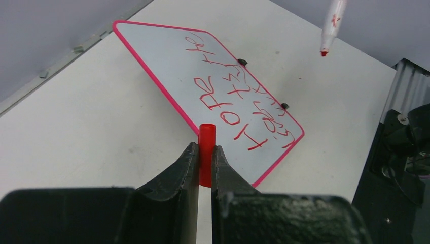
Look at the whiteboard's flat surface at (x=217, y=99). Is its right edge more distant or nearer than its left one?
more distant
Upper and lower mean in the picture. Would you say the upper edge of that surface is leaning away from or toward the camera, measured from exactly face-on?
away
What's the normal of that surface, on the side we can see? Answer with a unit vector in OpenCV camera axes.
x=0.51, y=-0.63, z=-0.58
